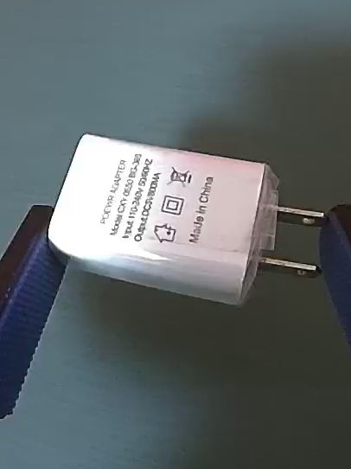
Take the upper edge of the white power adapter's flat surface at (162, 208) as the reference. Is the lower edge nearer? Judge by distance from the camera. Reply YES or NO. YES
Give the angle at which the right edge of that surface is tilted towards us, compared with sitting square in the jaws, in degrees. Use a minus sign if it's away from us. 4
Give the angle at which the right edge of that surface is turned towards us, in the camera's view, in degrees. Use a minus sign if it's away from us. 7
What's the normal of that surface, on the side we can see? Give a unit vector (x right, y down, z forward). x=-0.09, y=-0.28, z=-0.96
